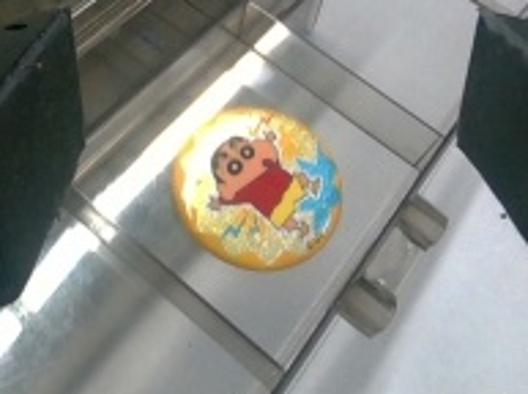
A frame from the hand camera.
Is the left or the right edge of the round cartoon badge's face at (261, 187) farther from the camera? The right edge.
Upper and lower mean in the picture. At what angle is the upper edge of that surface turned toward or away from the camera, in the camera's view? 23 degrees away from the camera.
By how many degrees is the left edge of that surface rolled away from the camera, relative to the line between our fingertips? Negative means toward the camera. -7
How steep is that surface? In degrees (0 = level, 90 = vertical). 4 degrees.
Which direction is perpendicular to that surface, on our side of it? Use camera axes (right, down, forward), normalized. (0.18, -0.38, -0.91)
